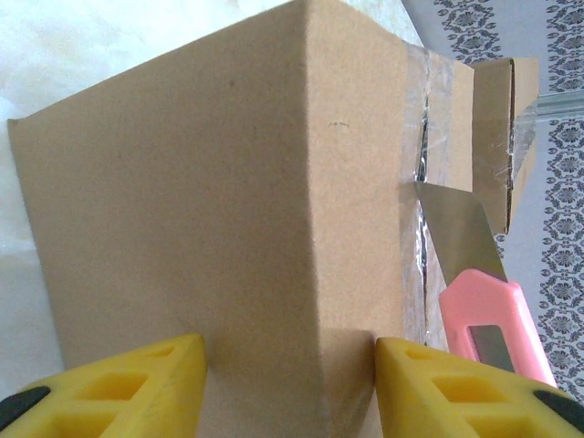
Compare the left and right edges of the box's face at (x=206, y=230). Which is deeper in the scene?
the left edge
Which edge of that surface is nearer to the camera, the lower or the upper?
the upper edge
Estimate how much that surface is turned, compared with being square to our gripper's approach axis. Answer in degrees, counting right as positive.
-38
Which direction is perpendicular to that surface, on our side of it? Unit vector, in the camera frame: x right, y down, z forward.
(-0.60, 0.18, -0.78)
